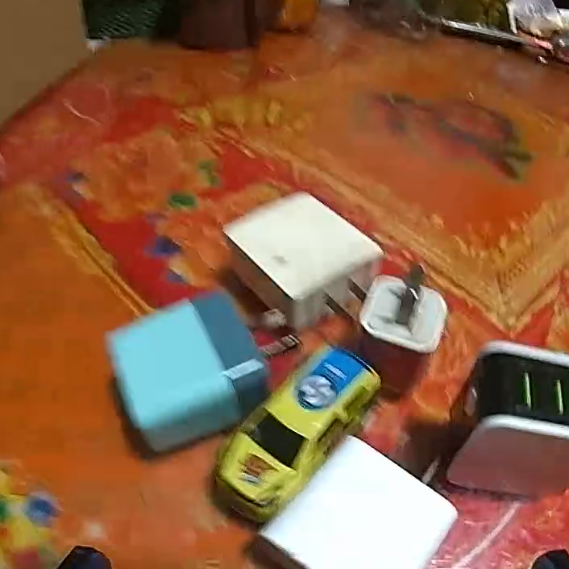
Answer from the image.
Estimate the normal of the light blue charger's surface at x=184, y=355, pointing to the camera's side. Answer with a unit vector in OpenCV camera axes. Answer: [0.01, -0.66, -0.75]
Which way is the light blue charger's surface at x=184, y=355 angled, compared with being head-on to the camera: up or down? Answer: up
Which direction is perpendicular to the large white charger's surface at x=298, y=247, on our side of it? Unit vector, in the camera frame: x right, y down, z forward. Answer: [-0.02, -0.68, -0.73]
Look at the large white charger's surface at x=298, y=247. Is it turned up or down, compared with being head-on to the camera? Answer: up
